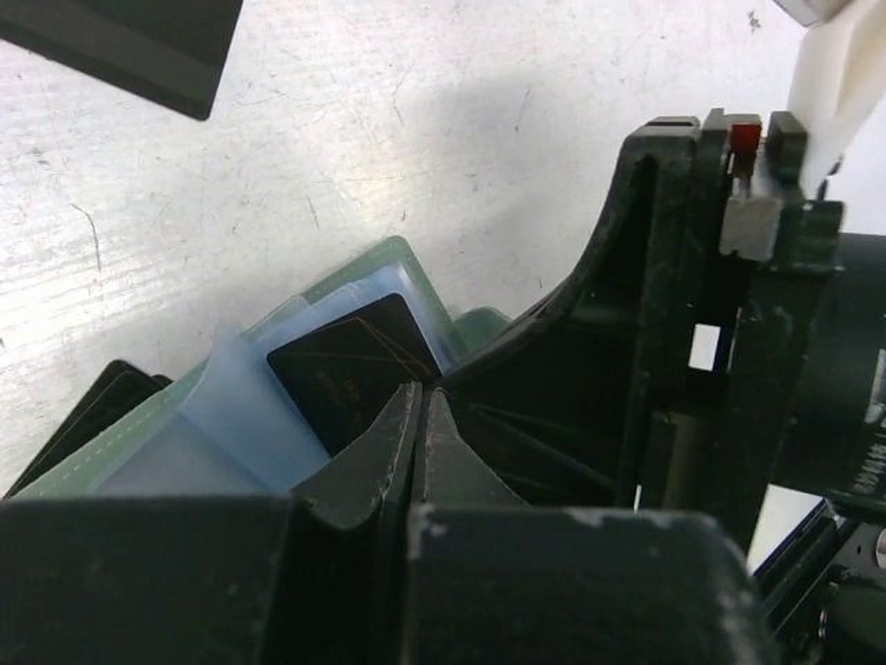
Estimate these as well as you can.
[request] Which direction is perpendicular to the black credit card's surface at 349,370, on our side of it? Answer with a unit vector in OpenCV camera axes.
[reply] [-0.25, 0.28, -0.93]
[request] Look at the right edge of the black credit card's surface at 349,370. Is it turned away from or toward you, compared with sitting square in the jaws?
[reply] toward me
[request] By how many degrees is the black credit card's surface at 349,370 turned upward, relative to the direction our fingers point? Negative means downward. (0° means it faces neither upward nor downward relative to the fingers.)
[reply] 33
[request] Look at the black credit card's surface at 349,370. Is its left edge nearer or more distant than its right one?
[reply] more distant
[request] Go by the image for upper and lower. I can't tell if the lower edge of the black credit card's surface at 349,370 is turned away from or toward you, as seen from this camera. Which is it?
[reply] away from me
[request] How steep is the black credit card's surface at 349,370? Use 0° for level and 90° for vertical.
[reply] 48 degrees
